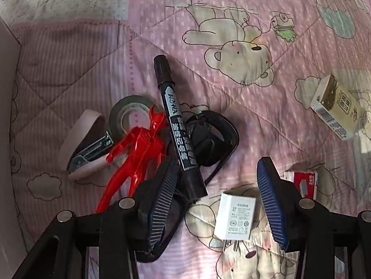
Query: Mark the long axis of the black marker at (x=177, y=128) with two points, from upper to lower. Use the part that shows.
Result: (x=158, y=55) and (x=199, y=200)
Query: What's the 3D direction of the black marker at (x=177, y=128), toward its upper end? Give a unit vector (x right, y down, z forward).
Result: [-0.27, -0.91, 0.31]
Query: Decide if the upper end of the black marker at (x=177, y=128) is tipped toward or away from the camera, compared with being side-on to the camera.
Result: Away from the camera.
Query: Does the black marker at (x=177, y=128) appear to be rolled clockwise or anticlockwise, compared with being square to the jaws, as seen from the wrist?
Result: Anticlockwise.
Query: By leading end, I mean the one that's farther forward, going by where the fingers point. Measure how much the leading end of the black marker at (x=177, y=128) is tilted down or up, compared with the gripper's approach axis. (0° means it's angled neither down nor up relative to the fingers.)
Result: Up by 49 degrees.
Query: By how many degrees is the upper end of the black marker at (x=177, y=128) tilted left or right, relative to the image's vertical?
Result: Left by 16 degrees.
